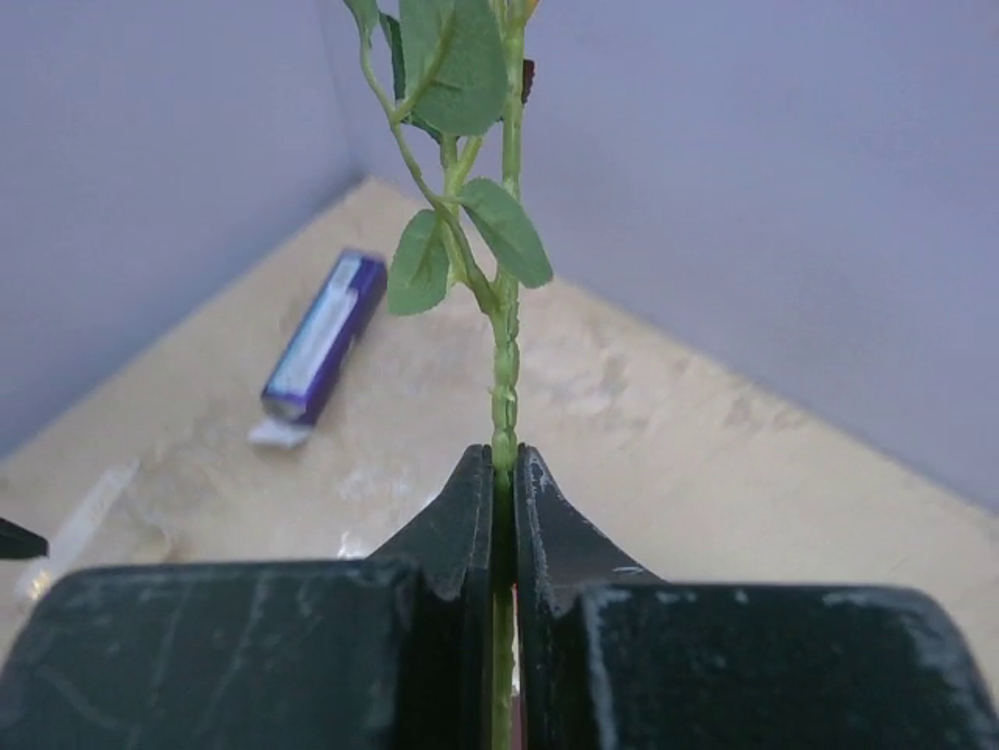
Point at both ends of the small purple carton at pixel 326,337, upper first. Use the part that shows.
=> 370,253 and 282,423
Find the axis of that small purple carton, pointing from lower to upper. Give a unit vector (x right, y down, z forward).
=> [0.26, -0.81, 0.52]
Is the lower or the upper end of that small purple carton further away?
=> upper
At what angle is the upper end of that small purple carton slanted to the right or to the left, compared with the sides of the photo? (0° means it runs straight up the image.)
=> 27° right
